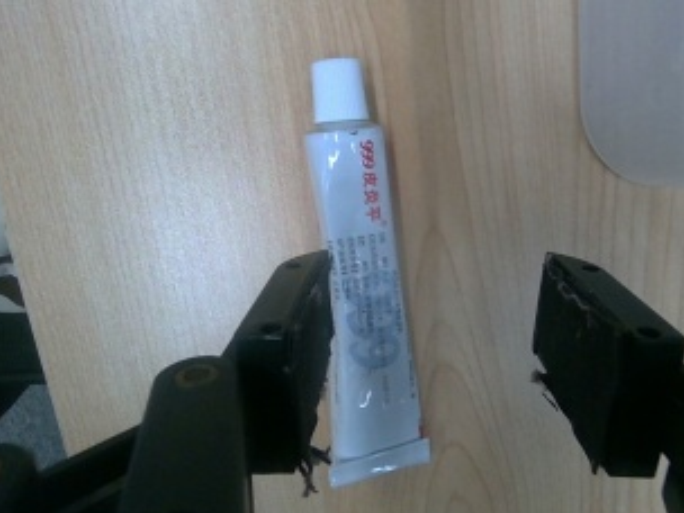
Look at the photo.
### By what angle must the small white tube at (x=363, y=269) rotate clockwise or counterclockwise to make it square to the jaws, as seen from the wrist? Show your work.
Ends: upper (x=339, y=58); lower (x=386, y=480)
Axis, lower to upper (right, down, forward): (-0.12, -0.96, -0.26)
Fingers: (0.08, -0.28, 0.96)
Result: turn it 6° clockwise

